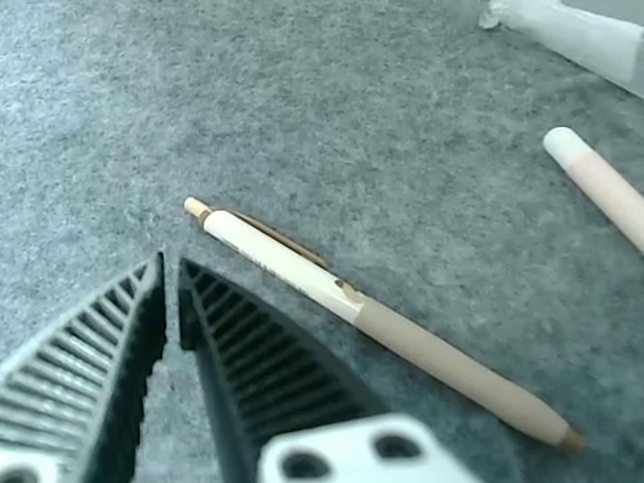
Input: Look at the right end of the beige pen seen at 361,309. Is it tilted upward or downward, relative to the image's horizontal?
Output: Downward.
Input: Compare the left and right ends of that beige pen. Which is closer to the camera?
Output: The right end.
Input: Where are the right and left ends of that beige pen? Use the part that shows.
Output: 580,448 and 186,198
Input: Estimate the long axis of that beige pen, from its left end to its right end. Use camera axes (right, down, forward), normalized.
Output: (0.82, 0.48, -0.31)
